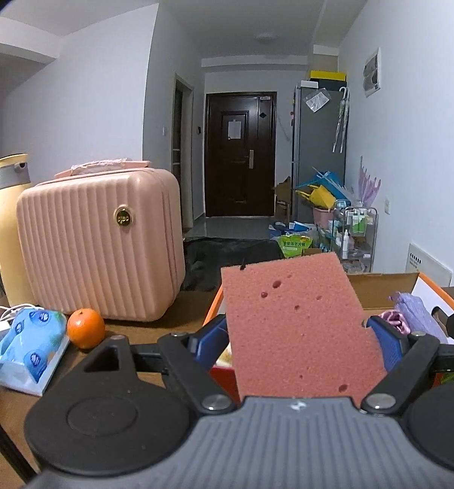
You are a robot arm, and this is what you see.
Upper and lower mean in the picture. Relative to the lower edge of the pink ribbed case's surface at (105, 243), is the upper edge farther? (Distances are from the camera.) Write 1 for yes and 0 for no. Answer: 0
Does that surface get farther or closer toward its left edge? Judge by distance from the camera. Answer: Farther
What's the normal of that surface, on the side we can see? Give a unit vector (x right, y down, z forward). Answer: (-0.11, 0.29, -0.95)
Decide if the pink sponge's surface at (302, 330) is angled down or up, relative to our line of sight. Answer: Up
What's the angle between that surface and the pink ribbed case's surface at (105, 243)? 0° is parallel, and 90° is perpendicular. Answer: 65°
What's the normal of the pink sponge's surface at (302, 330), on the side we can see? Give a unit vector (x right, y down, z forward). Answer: (-0.12, -0.74, -0.66)
